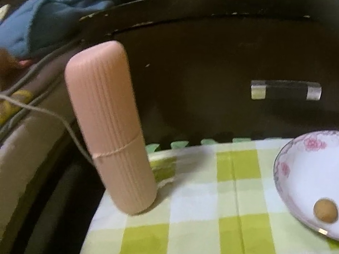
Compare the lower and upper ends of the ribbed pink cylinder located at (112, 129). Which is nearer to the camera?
the upper end

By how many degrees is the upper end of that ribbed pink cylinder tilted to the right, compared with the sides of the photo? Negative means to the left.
-18

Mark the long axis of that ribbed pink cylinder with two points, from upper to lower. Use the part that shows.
(91, 47) and (143, 210)

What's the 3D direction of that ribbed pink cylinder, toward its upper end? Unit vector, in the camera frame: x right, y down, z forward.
[-0.20, -0.85, -0.48]

